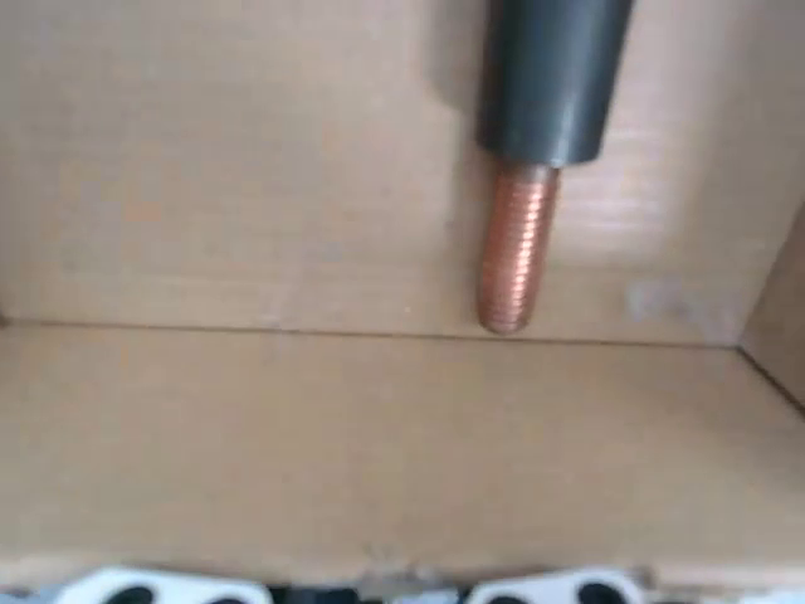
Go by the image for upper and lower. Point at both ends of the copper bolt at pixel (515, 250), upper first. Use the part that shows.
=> (530, 163) and (501, 334)
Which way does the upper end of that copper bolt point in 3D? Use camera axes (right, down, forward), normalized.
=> [0.06, -0.87, -0.49]
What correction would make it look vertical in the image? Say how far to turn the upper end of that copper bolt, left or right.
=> Turn it 10 degrees left.
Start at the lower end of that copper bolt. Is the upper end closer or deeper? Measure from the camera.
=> Closer.
